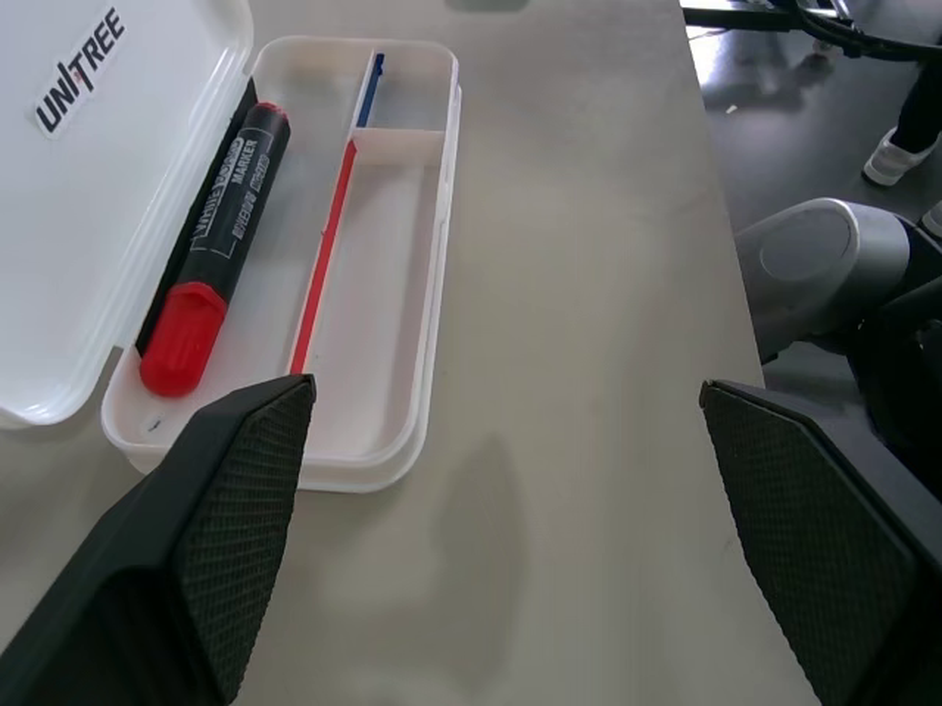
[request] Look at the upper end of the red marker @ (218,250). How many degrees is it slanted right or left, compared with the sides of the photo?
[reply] right by 22 deg
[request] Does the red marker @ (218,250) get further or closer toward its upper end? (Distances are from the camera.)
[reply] further
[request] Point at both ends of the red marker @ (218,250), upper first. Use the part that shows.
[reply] (276,106) and (161,395)
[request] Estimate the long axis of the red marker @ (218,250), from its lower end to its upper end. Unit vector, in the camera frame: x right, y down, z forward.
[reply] x=0.09, y=-0.86, z=0.50
